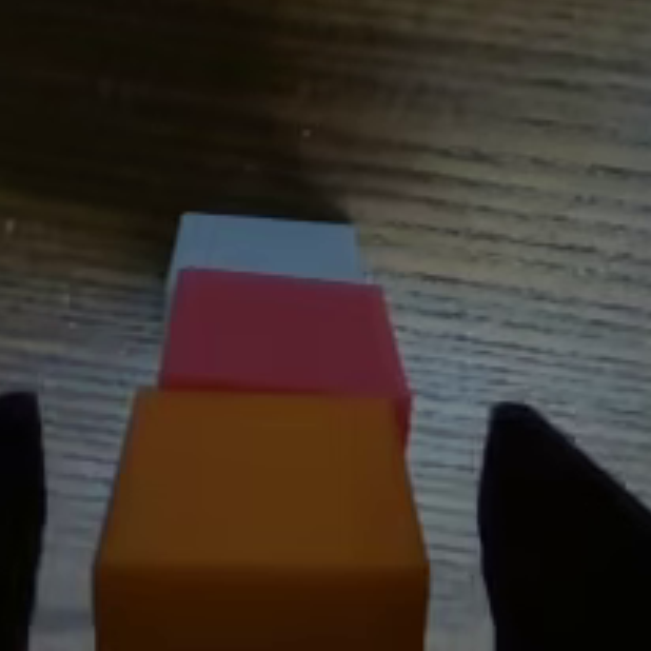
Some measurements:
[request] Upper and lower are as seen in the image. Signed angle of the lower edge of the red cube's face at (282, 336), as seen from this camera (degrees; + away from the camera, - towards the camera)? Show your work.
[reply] Normal (right, down, forward): x=0.08, y=-0.90, z=-0.44
Result: -63
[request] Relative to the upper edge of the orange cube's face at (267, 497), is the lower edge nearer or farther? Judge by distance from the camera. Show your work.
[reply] Normal (right, down, forward): x=0.08, y=-0.85, z=-0.52
Result: nearer
